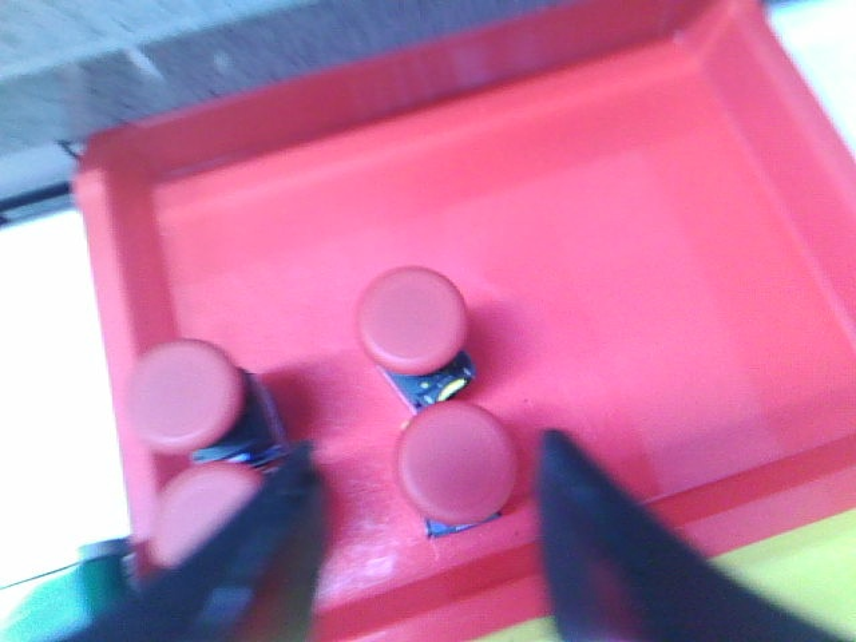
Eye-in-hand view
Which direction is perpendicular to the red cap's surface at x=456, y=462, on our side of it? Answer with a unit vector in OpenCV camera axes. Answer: x=-0.03, y=-0.28, z=-0.96
